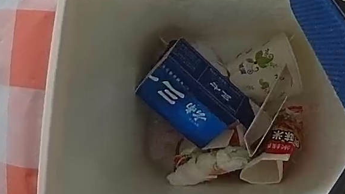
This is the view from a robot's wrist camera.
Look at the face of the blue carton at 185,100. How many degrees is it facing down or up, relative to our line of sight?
22° down

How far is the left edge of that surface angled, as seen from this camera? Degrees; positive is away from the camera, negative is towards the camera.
5

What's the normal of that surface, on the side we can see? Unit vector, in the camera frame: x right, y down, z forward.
[-0.11, 0.36, -0.92]

